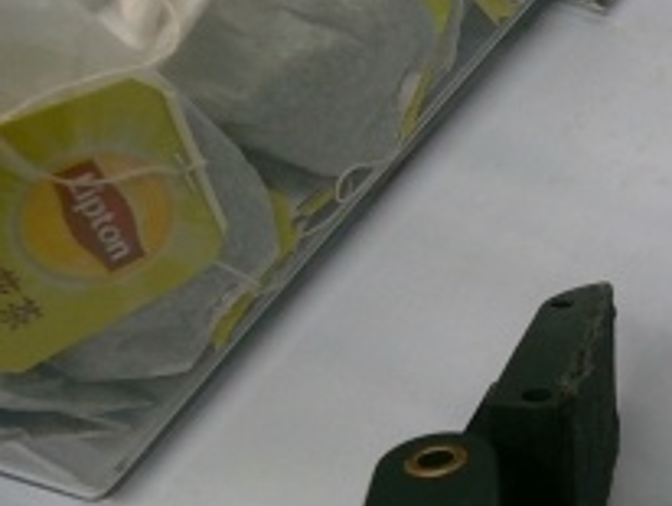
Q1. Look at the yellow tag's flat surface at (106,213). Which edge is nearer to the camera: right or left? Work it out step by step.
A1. Normal (right, down, forward): [0.68, 0.36, -0.64]
Result: The left edge

